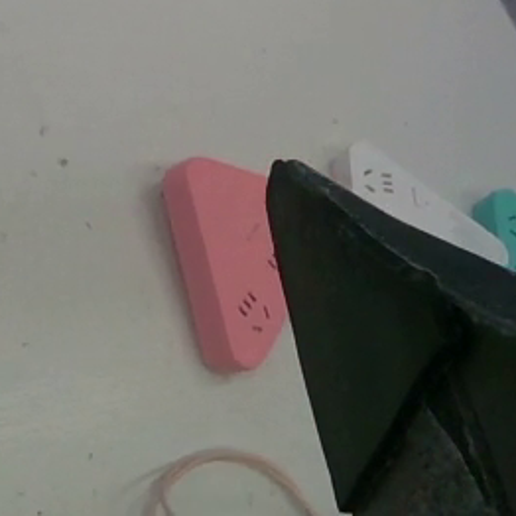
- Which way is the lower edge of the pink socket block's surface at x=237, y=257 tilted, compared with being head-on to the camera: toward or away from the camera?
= toward
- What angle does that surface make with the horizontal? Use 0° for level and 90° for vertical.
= 10 degrees
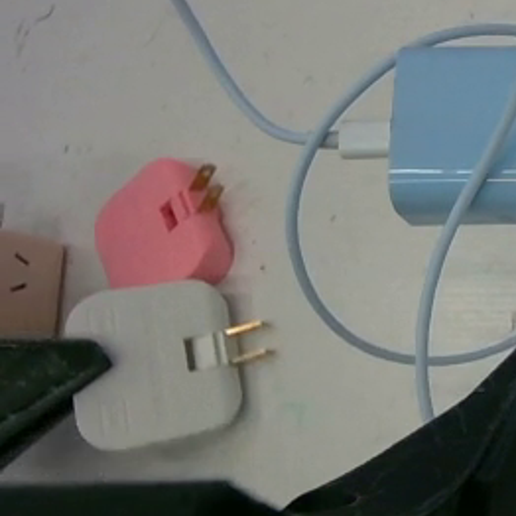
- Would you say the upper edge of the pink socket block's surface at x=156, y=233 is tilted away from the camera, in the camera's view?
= yep
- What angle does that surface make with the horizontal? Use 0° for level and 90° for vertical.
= 1 degree
